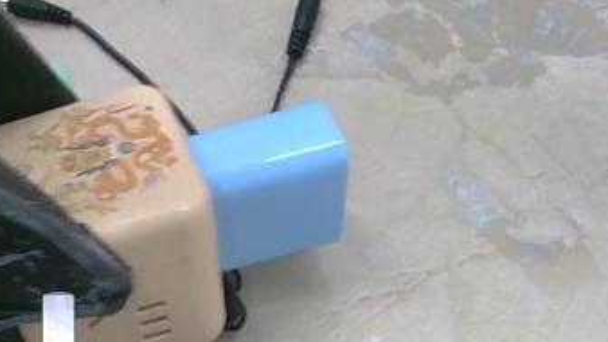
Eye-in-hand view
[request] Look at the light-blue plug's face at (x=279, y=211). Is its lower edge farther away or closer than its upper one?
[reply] Farther away.
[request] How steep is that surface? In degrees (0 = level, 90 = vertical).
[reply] 68°.
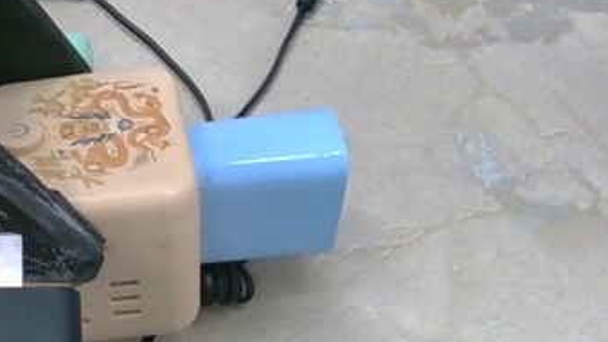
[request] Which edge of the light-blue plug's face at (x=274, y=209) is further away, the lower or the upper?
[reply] Lower.
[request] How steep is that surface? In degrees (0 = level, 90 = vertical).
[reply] 64°.
